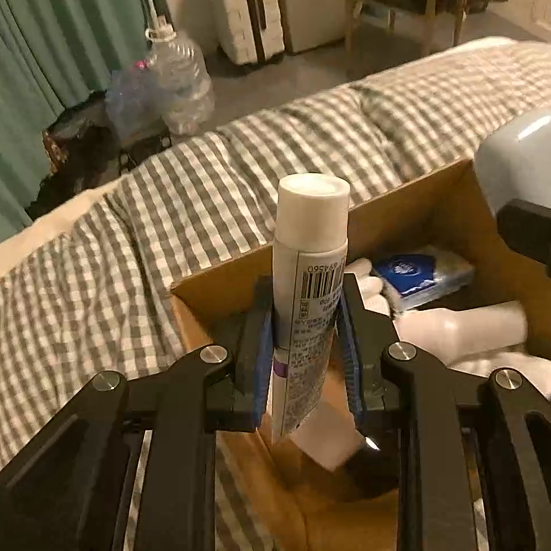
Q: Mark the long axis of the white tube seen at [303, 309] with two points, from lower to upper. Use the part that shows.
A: [292, 443] and [314, 173]
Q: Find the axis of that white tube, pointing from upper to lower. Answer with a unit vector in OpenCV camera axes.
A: x=-0.02, y=0.82, z=0.58
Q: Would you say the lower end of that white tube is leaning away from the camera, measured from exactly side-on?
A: yes
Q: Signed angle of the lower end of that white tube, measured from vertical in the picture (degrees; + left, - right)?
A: 5
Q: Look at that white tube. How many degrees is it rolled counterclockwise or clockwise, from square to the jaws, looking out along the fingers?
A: 3 degrees clockwise
